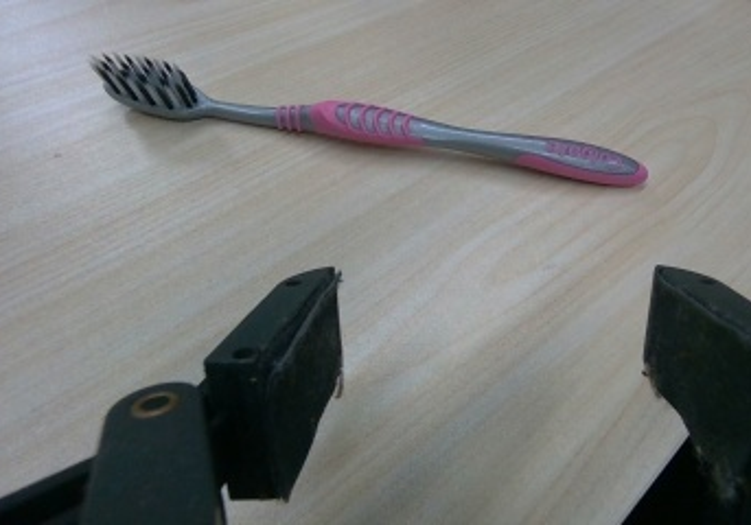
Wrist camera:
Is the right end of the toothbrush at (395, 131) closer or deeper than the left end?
Closer
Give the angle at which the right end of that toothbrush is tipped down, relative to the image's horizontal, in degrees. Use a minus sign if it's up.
8
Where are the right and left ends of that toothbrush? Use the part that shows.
(649, 169) and (93, 87)
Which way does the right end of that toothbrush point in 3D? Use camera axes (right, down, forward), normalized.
(0.98, 0.14, -0.14)
